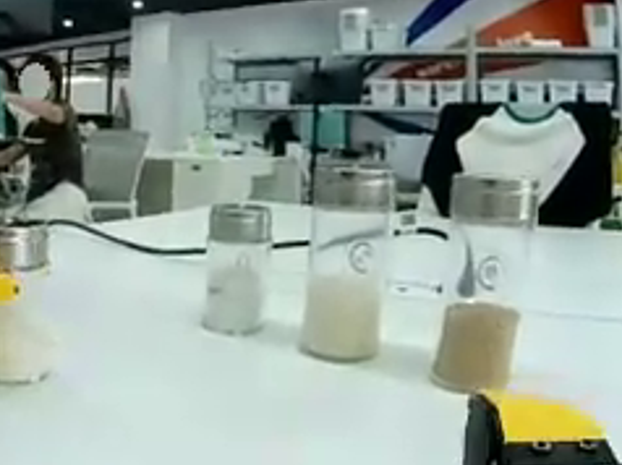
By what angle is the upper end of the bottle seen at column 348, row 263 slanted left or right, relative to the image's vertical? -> 5° right
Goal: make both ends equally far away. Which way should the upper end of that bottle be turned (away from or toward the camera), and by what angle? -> turn it 13° away from the camera
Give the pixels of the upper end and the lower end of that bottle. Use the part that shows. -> column 355, row 165 and column 337, row 360
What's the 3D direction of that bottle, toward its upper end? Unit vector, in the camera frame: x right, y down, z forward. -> [0.06, -0.98, -0.17]
